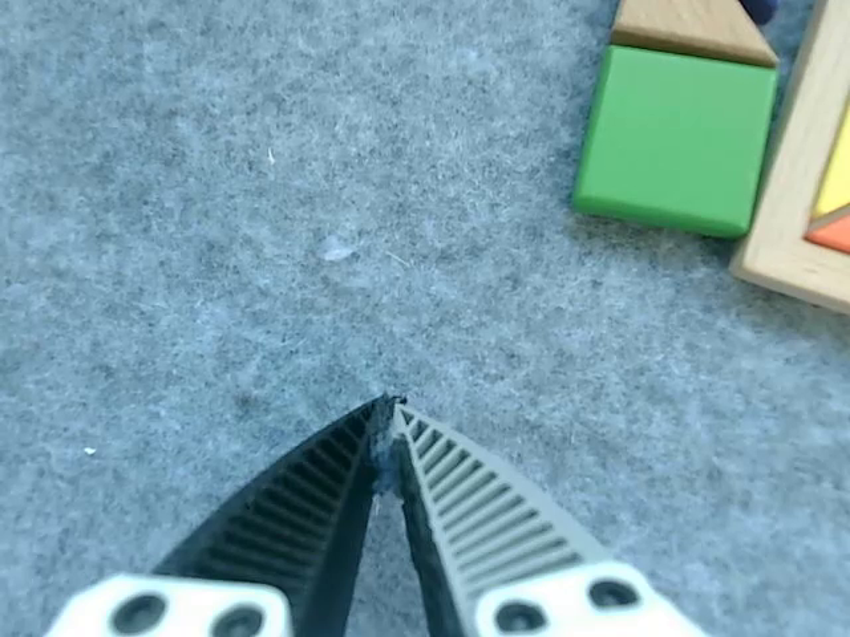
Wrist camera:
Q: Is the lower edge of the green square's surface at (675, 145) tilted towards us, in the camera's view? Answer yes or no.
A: Yes.
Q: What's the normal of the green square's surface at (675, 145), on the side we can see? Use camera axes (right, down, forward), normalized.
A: x=-0.12, y=-0.10, z=-0.99
